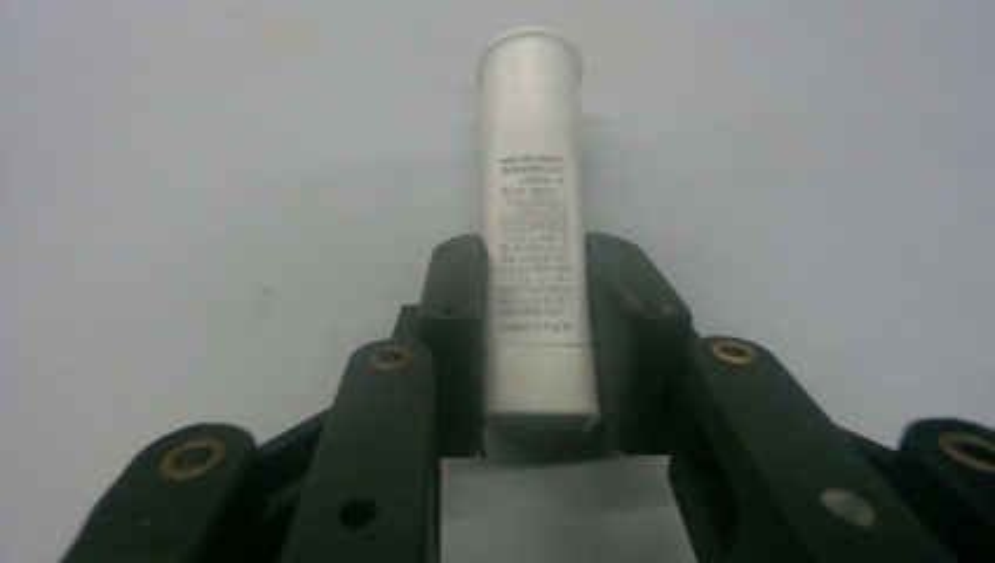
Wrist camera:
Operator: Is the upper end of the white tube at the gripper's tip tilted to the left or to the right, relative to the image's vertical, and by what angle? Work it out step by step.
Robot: Ends: upper (525,28); lower (544,435)
Result: Left by 3 degrees
